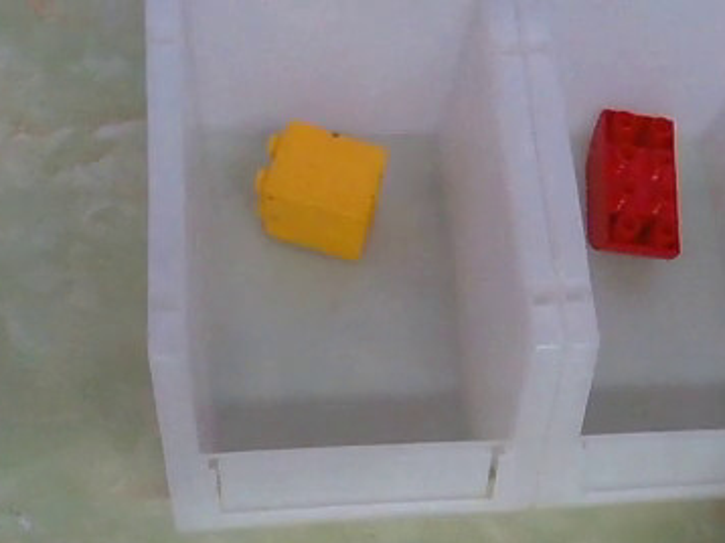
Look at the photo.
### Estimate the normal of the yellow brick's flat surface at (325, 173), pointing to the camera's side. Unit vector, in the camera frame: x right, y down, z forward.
(0.07, -0.42, -0.90)

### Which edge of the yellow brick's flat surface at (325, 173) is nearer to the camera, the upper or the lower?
lower

